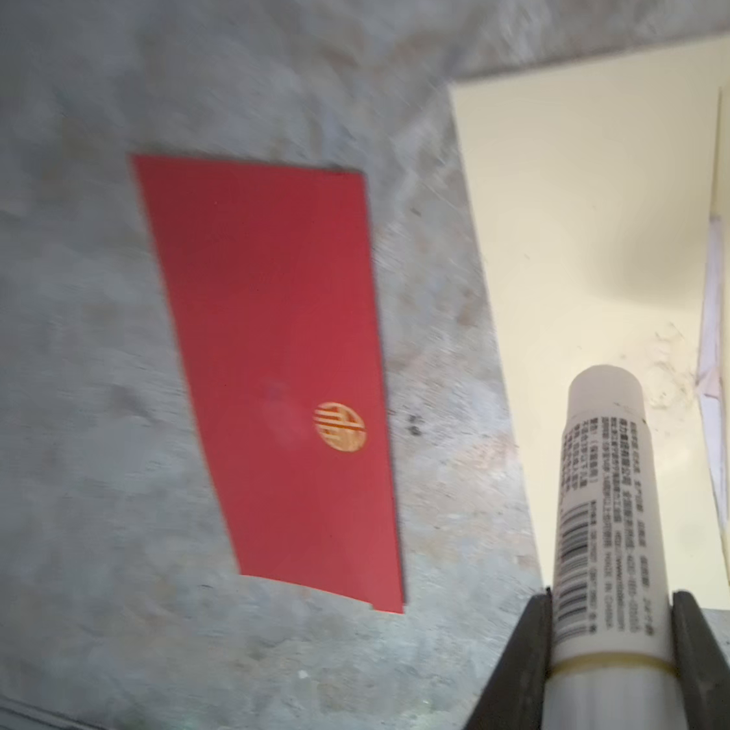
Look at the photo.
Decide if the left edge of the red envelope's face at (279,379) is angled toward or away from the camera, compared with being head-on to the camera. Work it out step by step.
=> Normal (right, down, forward): x=-0.61, y=0.32, z=-0.72
Result: Away
